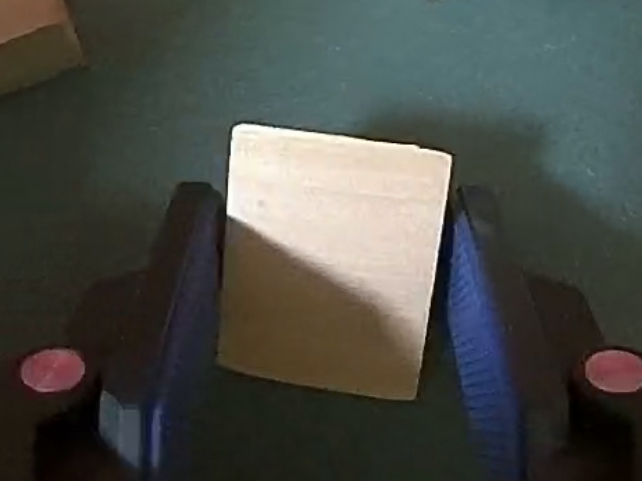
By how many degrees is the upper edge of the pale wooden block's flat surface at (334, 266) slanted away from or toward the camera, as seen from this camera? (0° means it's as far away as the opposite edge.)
24 degrees toward the camera
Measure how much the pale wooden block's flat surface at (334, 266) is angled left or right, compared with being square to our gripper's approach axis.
9 degrees left
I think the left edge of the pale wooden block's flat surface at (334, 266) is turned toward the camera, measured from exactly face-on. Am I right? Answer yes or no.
no
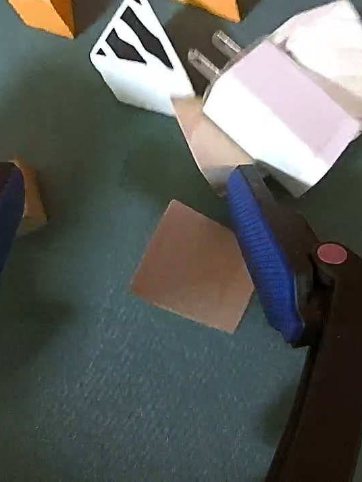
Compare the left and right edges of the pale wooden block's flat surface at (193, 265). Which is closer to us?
the left edge
